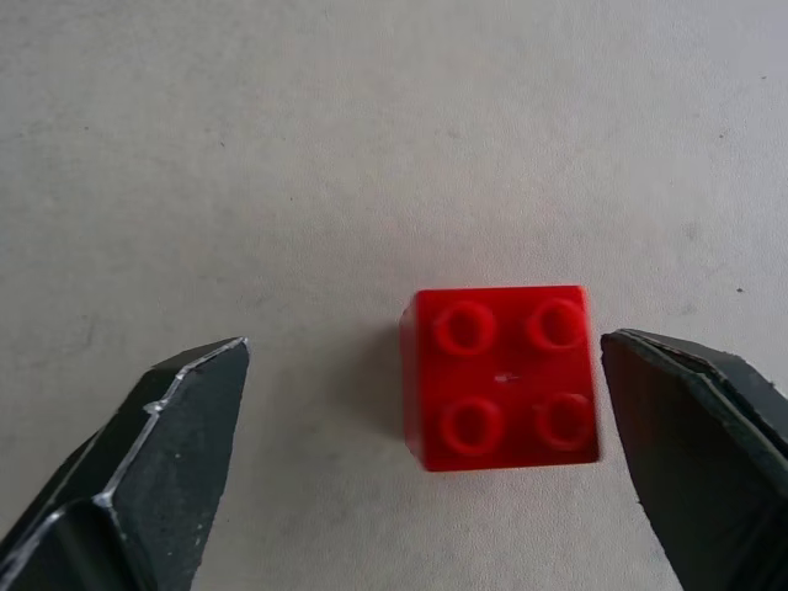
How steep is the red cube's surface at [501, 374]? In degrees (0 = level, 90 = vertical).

4°

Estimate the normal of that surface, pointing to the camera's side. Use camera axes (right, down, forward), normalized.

(0.01, -0.17, -0.99)

